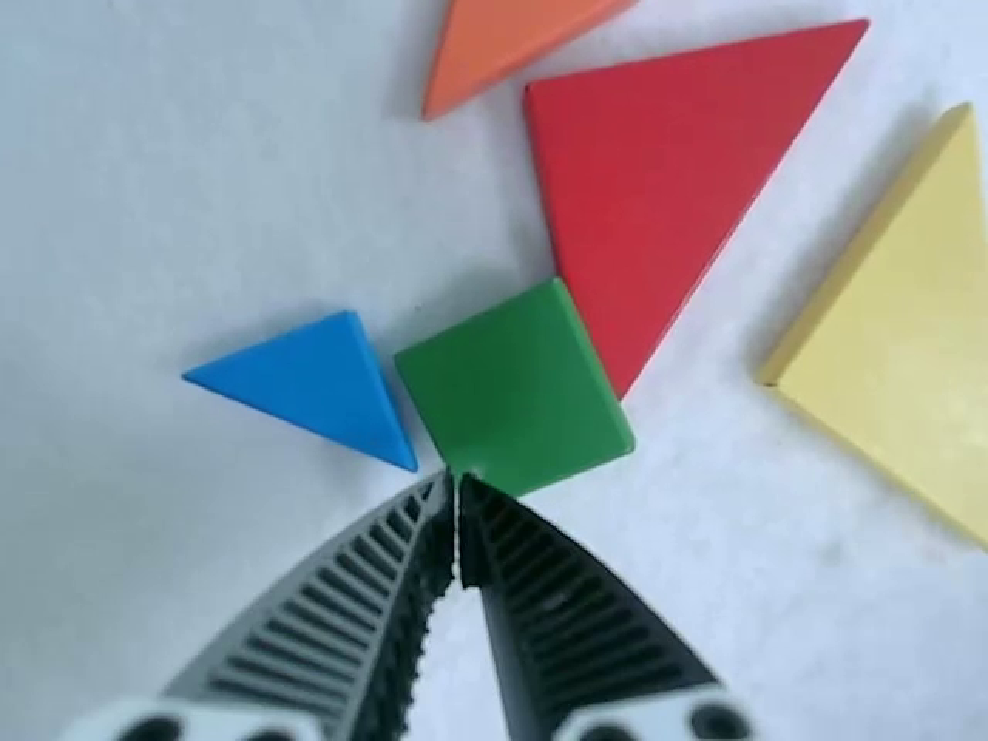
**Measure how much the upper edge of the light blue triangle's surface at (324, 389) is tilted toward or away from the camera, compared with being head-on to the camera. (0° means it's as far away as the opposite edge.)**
9 degrees toward the camera.

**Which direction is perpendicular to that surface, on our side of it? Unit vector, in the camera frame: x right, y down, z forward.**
(0.03, 0.13, -0.99)

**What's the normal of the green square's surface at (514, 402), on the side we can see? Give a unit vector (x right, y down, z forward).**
(-0.02, 0.11, -0.99)

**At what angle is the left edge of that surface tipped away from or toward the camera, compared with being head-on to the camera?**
0 degrees.

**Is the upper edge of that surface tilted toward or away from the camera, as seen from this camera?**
Toward the camera.

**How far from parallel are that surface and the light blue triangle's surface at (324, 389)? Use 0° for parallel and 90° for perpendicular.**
3 degrees.

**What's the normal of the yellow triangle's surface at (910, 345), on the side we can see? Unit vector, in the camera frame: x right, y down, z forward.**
(0.10, 0.18, -0.98)

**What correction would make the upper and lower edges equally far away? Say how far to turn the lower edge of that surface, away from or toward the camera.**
Turn it 10 degrees toward the camera.

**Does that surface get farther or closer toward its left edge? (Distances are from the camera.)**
Closer.

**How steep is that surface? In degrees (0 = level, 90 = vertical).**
2 degrees.

